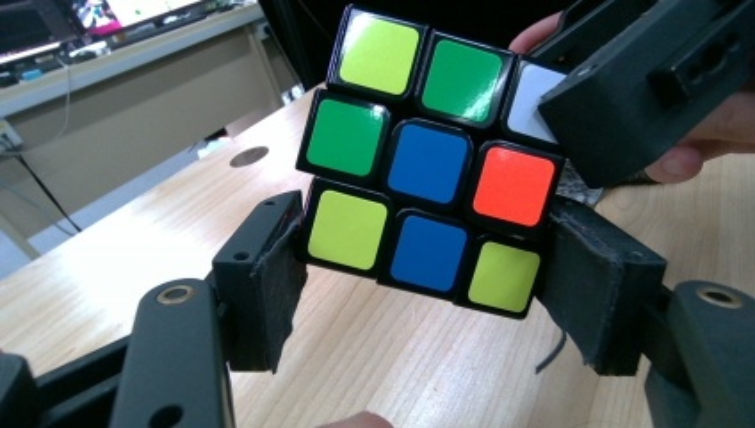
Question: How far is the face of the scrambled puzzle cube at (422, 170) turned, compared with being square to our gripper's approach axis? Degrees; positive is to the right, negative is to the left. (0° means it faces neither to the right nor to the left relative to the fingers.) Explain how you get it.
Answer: Normal (right, down, forward): x=-0.07, y=0.11, z=-0.99
Fingers: x=0.00, y=-0.32, z=0.95
Result: -4

